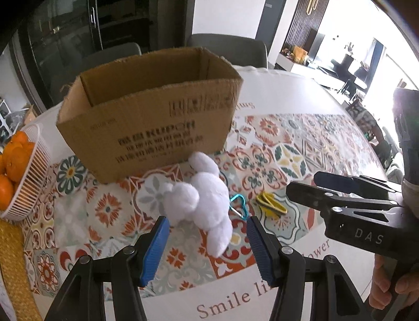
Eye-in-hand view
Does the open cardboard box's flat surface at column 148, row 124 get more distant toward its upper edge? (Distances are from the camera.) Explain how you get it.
Normal (right, down, forward): (0.36, 0.80, -0.48)
Result: No
